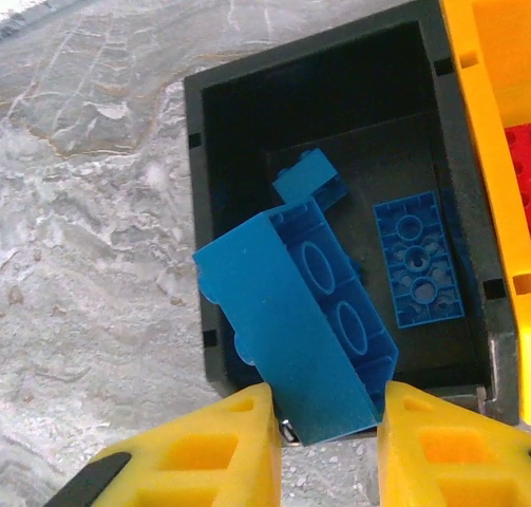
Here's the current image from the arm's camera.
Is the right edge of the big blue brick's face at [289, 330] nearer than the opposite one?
yes
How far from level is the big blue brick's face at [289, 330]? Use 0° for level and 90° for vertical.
14 deg
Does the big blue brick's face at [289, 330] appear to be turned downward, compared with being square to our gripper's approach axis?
no
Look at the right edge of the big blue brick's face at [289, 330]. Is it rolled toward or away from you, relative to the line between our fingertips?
toward
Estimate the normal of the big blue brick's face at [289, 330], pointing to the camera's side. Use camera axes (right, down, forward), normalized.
(-0.29, 0.04, -0.96)
